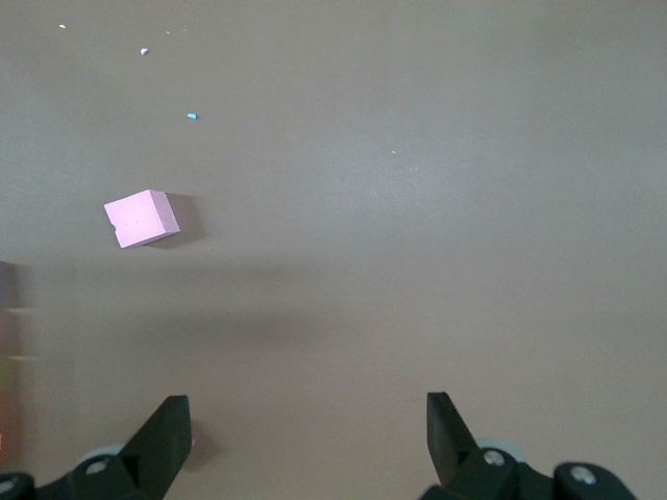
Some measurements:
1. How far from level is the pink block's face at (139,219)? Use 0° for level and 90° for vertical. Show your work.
Normal (right, down, forward): (0.02, 0.08, -1.00)
Up: (0.03, 0.09, -1.00)
Result: 0°.
